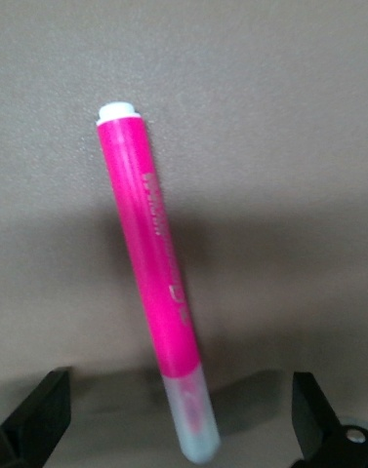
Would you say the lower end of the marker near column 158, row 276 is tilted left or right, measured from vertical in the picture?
right
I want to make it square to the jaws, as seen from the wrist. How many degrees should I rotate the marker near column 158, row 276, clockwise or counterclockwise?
turn it clockwise by 12°
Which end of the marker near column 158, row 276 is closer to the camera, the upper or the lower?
the upper end
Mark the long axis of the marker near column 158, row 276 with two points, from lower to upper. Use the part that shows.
column 206, row 462 and column 113, row 102
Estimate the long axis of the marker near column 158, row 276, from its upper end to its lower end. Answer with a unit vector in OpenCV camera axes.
(0.23, 0.96, 0.15)
